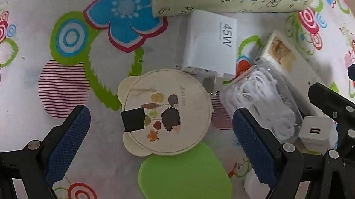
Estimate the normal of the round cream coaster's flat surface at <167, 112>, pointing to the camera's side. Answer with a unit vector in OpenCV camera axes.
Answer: [0.13, -0.22, -0.97]
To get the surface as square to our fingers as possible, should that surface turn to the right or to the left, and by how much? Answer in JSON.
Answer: {"turn": "left", "degrees": 2}
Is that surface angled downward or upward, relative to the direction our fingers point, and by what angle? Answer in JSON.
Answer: {"direction": "up", "degrees": 41}
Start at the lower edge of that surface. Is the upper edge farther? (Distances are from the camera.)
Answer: Yes
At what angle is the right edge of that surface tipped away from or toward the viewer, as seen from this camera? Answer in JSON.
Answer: {"direction": "away", "degrees": 5}
